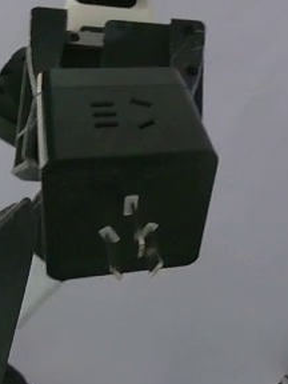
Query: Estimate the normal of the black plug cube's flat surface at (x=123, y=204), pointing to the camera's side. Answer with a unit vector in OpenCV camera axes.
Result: [0.14, 0.53, -0.83]
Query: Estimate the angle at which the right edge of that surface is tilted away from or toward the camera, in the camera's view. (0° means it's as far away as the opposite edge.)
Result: 7° away
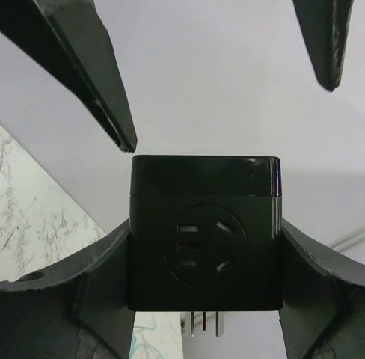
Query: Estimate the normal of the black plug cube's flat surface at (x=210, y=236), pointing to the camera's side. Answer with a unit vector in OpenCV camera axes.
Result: [-0.04, -0.10, -0.99]
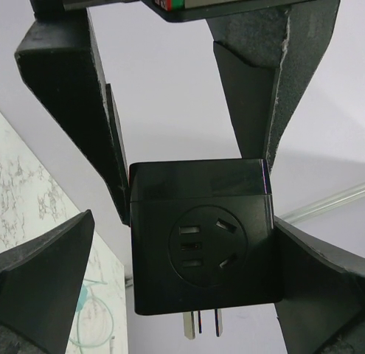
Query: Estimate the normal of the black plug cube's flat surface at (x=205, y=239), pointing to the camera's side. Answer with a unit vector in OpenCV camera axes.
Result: [0.12, -0.19, -0.97]
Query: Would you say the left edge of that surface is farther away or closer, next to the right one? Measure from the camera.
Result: Closer
